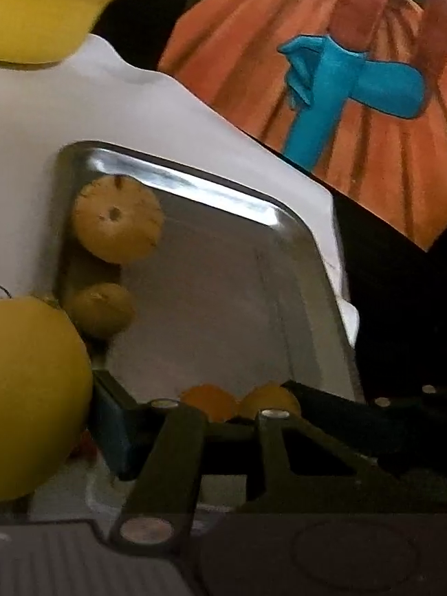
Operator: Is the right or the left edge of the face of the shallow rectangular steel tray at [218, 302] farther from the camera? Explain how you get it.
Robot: Normal (right, down, forward): x=0.49, y=-0.63, z=-0.60
Result: Right.
